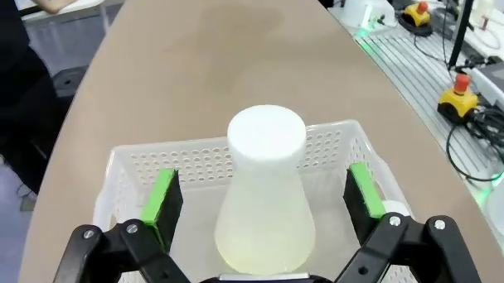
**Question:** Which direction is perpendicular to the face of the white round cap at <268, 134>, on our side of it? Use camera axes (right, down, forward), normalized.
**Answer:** (-0.01, -0.67, -0.74)

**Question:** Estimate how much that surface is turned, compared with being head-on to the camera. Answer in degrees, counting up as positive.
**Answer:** 44

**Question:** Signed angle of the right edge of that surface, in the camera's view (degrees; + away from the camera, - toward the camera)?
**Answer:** 2

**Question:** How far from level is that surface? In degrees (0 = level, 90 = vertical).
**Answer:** 1°

